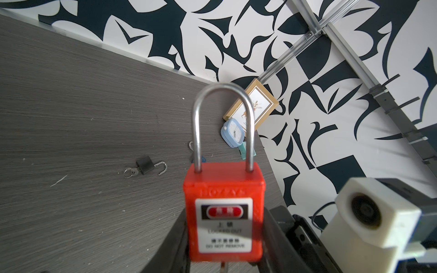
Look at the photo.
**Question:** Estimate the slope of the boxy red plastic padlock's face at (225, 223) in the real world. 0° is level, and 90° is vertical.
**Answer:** 60 deg

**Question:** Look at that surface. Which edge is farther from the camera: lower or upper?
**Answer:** The lower edge

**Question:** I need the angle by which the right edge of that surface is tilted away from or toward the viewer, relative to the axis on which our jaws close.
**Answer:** 0 deg

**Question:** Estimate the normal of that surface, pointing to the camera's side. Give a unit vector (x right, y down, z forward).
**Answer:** [-0.03, 0.27, -0.96]

